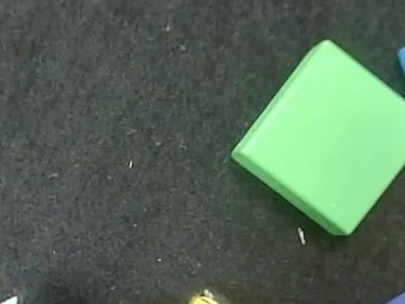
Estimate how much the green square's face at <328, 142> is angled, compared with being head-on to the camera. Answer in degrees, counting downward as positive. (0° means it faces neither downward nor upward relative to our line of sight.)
-9

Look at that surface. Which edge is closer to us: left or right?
left

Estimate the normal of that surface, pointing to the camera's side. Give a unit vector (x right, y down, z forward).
x=0.26, y=-0.14, z=-0.95

